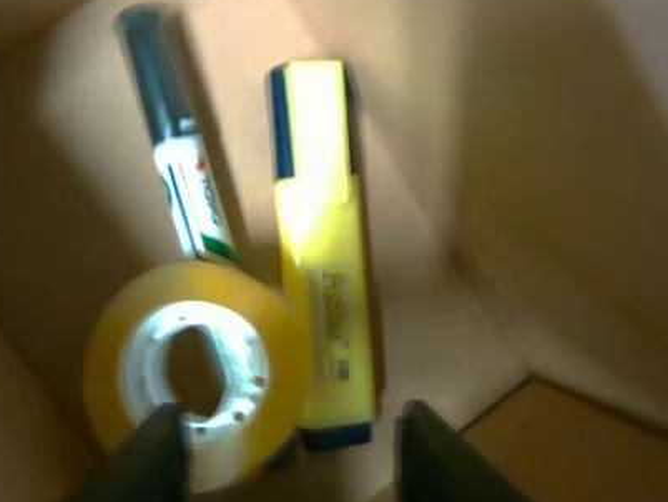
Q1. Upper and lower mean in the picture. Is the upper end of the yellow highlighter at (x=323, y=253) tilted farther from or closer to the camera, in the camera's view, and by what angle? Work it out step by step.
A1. Ends: upper (x=295, y=61); lower (x=350, y=447)
Axis, lower to upper (right, down, forward): x=-0.14, y=-0.99, z=-0.10
Result: closer to the camera by 7 deg

